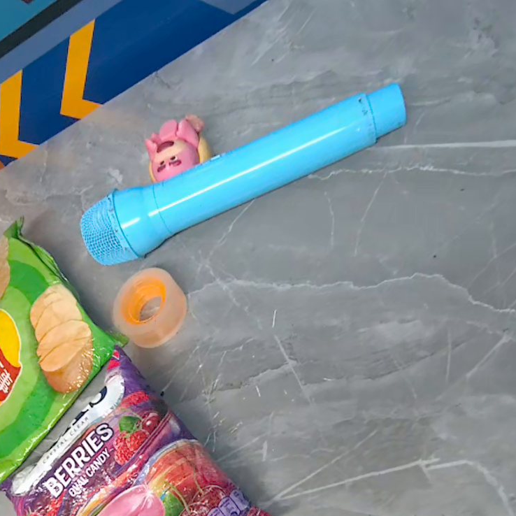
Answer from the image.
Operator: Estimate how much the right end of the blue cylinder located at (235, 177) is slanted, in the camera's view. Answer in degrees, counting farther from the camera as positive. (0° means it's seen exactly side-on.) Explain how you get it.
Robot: Ends: right (404, 102); left (86, 244)
Axis, left to right (right, down, forward): (0.94, -0.34, -0.04)
Result: -2
